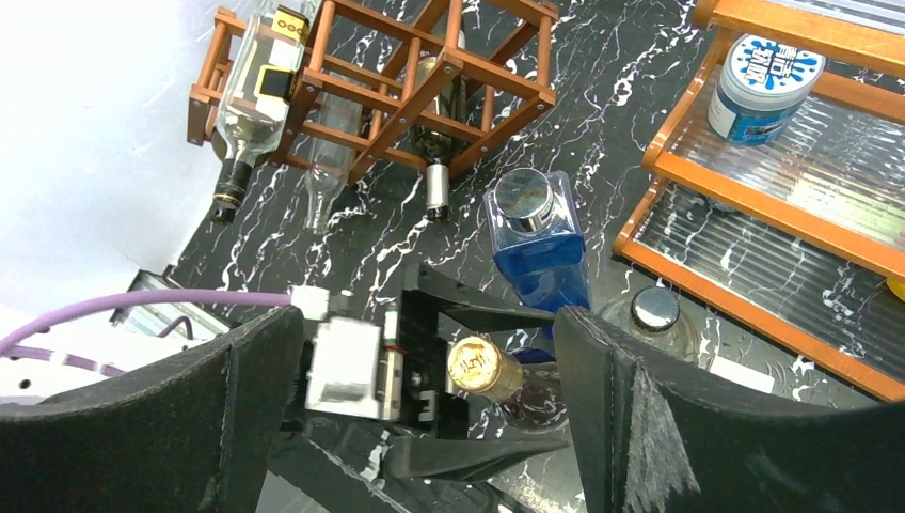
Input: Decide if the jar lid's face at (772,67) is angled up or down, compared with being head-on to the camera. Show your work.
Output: Normal (right, down, forward): x=-0.34, y=-0.26, z=-0.90
Result: Up.
